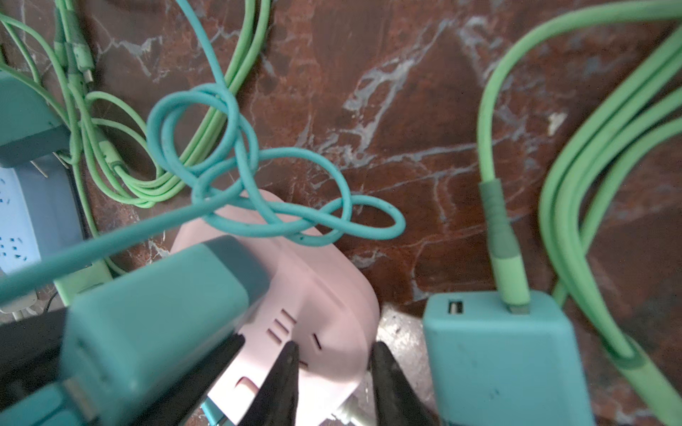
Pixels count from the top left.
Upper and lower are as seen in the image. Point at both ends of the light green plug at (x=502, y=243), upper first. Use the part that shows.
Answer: (x=489, y=180) and (x=517, y=313)
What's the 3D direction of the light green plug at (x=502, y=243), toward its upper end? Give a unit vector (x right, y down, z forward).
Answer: (-0.11, -0.98, 0.17)
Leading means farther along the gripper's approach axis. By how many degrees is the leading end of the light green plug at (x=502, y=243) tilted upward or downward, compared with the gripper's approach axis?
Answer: 53° up
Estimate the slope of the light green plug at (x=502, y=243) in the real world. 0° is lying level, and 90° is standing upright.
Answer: 18°
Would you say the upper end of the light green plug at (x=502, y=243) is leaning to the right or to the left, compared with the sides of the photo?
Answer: Left
